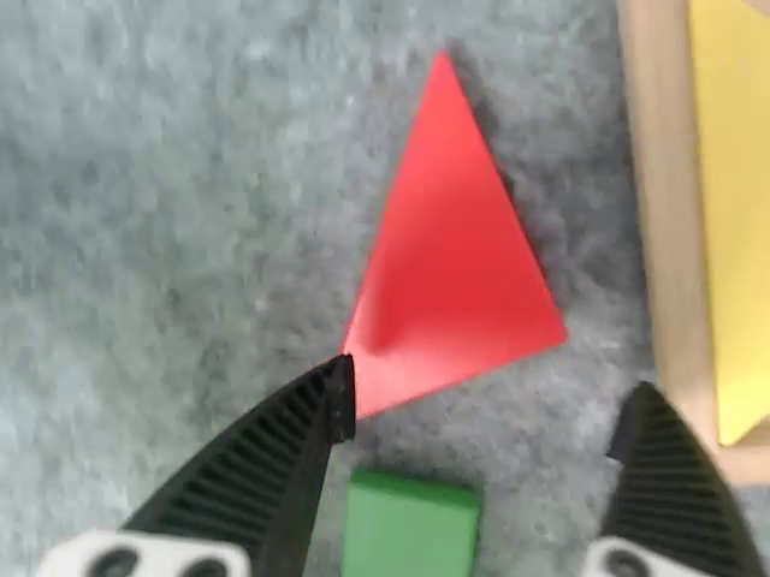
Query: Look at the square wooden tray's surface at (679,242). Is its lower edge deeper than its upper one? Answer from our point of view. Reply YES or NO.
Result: YES
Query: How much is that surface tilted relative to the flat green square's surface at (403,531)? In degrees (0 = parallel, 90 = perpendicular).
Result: 2 deg.
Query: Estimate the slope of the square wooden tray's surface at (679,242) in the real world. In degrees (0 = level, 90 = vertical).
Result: 1 deg.
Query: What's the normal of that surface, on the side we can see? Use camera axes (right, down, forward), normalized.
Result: (-0.25, 0.25, -0.94)
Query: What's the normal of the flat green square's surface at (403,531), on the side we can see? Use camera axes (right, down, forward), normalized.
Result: (-0.27, 0.23, -0.93)
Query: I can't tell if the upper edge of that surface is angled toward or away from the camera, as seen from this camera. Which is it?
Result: Toward the camera.
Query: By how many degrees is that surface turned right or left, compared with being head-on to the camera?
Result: Left by 18 deg.
